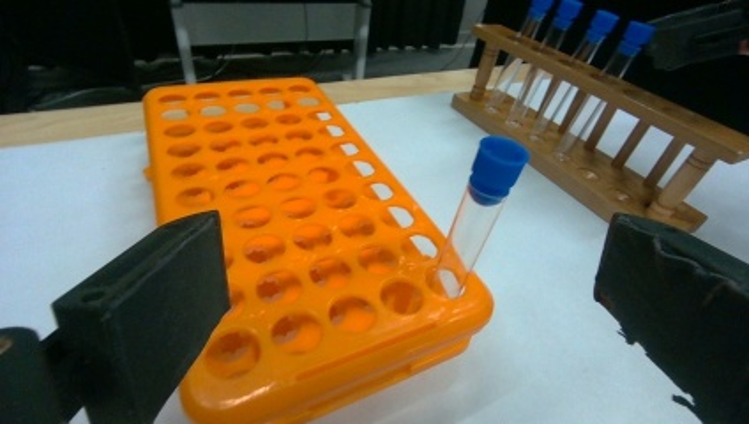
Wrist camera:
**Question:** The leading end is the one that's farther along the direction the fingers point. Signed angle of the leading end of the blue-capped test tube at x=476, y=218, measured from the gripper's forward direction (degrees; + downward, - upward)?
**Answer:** 65

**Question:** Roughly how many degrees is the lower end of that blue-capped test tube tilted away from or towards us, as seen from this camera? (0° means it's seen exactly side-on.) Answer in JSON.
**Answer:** {"direction": "away", "degrees": 41}

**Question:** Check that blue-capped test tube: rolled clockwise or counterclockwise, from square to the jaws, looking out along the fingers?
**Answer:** CW

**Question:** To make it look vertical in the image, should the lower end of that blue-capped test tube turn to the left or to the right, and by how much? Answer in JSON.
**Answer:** {"turn": "right", "degrees": 25}

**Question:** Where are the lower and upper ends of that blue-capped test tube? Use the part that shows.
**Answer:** x=440, y=294 and x=512, y=140

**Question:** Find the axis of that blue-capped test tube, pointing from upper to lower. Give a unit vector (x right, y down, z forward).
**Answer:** [-0.16, 0.72, 0.67]

